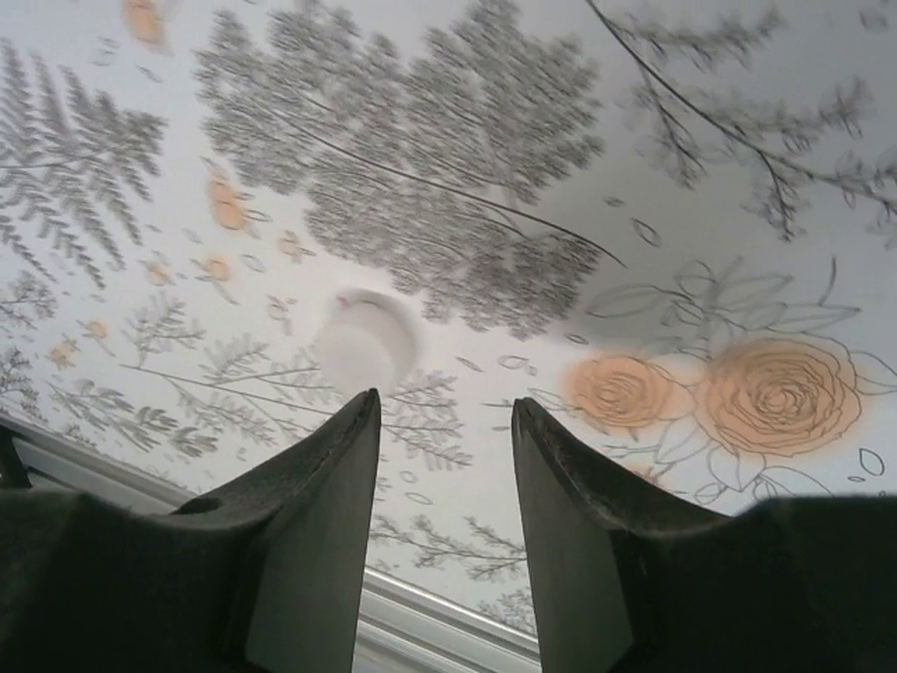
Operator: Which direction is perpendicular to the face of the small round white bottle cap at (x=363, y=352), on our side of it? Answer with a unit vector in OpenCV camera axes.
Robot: x=-0.36, y=0.48, z=-0.80
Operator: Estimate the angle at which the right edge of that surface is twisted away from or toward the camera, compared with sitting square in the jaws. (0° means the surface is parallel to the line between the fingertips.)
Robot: toward the camera by 20 deg
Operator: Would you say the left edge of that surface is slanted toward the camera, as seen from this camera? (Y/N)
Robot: N
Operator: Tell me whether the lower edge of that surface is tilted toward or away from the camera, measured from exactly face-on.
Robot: away from the camera
